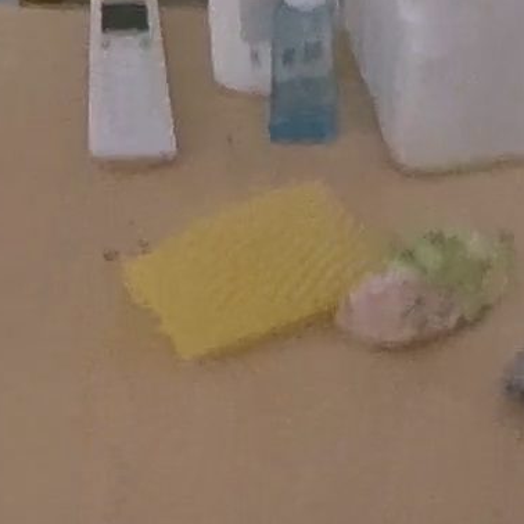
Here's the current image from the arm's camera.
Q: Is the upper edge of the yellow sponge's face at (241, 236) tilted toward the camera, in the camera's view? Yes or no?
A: No.
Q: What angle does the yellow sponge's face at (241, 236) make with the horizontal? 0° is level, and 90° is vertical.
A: 6 degrees.
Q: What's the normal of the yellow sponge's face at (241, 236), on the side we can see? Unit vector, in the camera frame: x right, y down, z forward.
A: (0.02, -0.63, -0.78)
